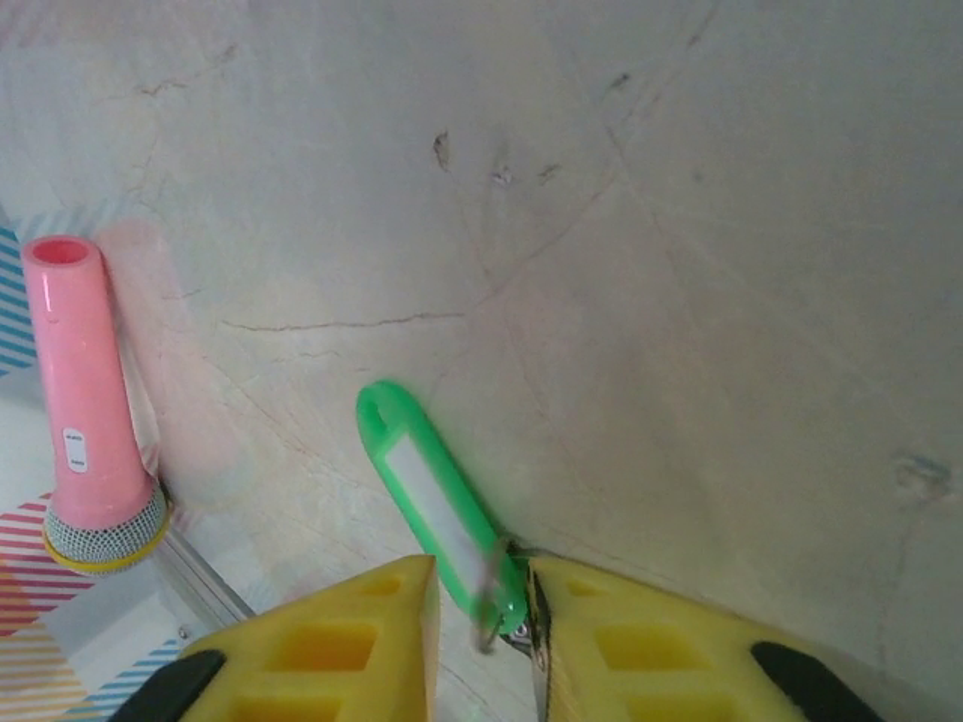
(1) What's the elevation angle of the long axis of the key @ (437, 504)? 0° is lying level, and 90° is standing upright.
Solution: 5 degrees
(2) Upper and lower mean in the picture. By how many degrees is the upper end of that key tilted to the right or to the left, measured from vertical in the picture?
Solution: to the left by 30 degrees
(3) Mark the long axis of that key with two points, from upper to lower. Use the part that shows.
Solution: (367, 385) and (512, 632)
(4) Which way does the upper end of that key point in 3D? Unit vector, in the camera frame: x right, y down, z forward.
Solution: x=-0.52, y=-0.83, z=0.19
